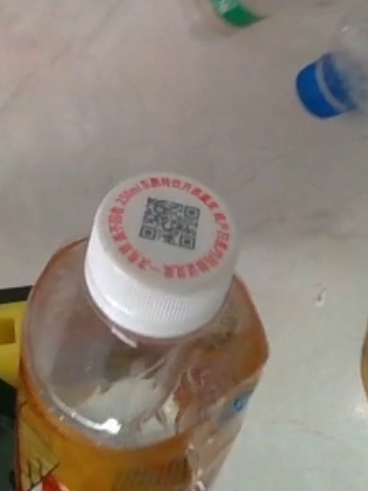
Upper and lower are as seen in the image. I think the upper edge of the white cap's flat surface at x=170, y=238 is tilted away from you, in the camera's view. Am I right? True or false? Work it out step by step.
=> Normal (right, down, forward): x=0.15, y=-0.54, z=-0.83
Result: true
